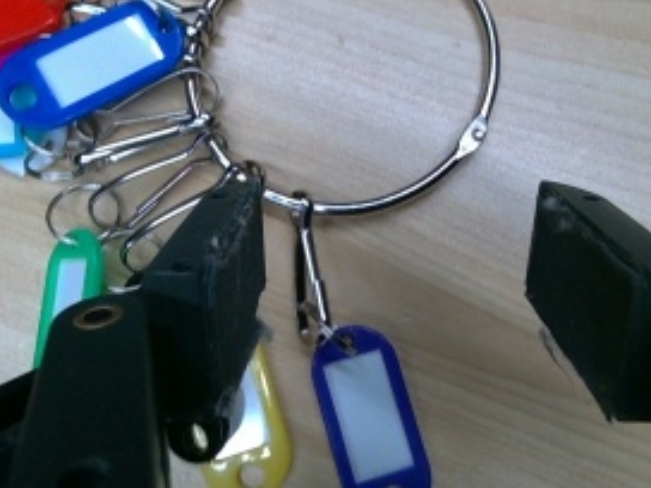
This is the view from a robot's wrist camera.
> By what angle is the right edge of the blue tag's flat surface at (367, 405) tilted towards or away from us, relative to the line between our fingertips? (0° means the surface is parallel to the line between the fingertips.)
1° away from us
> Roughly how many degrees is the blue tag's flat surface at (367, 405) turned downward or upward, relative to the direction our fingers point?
28° upward
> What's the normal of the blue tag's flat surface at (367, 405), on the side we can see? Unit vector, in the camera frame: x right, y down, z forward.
(-0.03, -0.10, -0.99)
